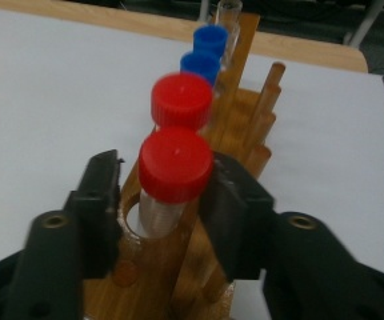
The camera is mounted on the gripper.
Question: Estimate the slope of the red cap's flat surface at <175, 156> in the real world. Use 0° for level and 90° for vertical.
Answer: 7°

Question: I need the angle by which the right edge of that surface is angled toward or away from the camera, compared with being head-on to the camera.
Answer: away by 7°

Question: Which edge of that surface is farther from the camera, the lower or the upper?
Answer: upper

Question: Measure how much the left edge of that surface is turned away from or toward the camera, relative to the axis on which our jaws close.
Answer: away by 2°

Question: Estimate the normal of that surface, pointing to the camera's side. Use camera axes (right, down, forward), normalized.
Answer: (0.15, -0.53, -0.84)

